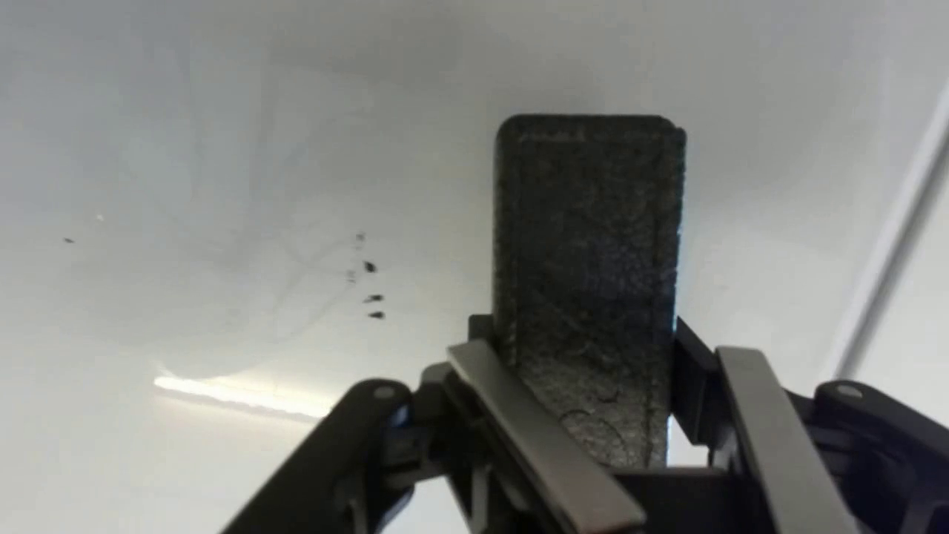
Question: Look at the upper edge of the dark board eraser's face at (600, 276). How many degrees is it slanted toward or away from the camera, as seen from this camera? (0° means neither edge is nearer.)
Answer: 10° toward

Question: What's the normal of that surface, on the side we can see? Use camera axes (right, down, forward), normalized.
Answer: x=-0.01, y=0.15, z=-0.99

